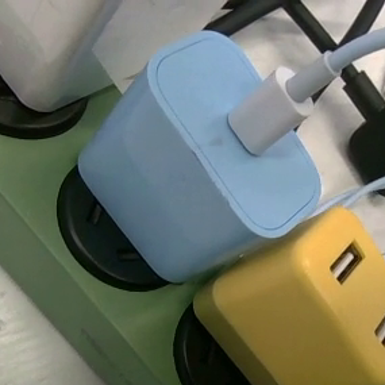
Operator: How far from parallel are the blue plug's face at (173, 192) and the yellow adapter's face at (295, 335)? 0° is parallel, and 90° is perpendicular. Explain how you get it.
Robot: Normal (right, down, forward): (-0.62, 0.43, -0.65)
Other normal: (-0.56, 0.40, -0.72)
Result: 5 degrees
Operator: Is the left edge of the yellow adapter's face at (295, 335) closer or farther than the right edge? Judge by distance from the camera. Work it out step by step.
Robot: Normal (right, down, forward): (-0.56, 0.40, -0.72)
Result: farther
